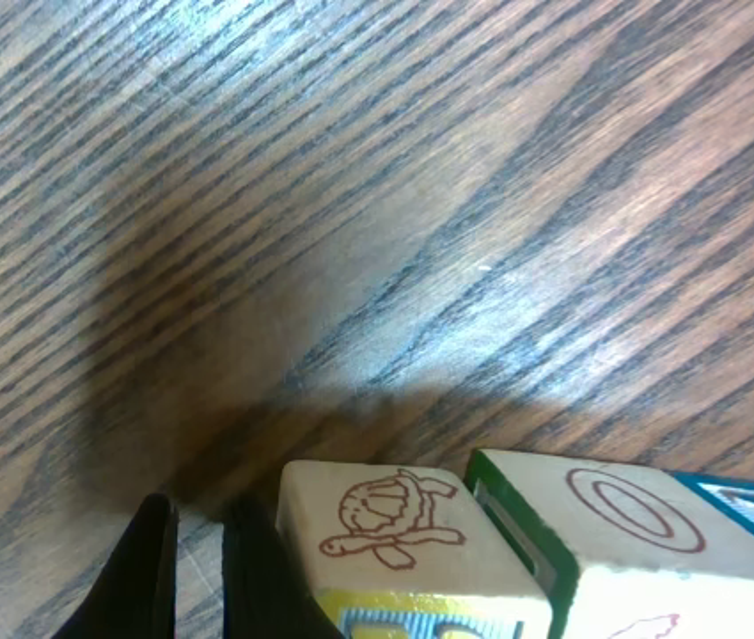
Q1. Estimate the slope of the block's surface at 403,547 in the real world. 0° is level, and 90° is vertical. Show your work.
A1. Normal (right, down, forward): (0.15, -0.95, -0.28)
Up: (0.25, 0.28, -0.93)
Result: 88°.

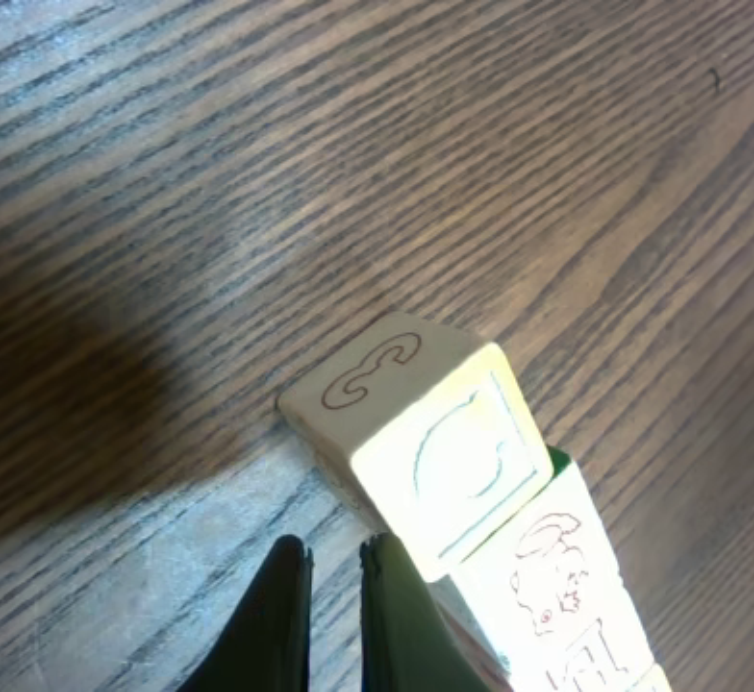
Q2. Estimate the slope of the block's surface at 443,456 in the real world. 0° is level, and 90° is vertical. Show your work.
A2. Normal (right, down, forward): (0.47, 0.19, -0.86)
Up: (0.49, 0.21, -0.85)
Result: 2°.

